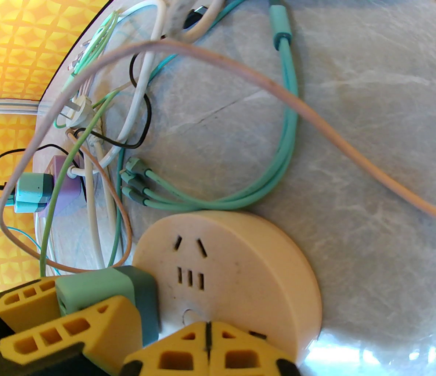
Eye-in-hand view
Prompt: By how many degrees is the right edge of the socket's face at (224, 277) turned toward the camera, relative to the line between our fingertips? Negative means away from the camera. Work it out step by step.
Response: Normal (right, down, forward): x=-0.60, y=-0.01, z=-0.80
Line between the fingertips: x=1.00, y=-0.01, z=0.06
Result: 40

